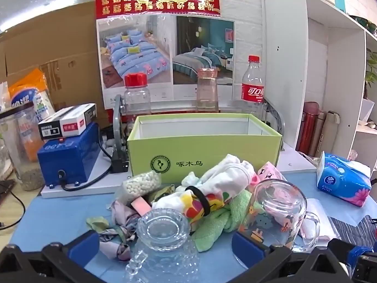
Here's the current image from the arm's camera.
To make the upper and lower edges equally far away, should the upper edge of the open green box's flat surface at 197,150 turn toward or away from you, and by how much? turn it away from me by 24°
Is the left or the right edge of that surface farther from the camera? right
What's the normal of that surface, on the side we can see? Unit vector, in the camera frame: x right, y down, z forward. x=0.12, y=0.37, z=-0.92
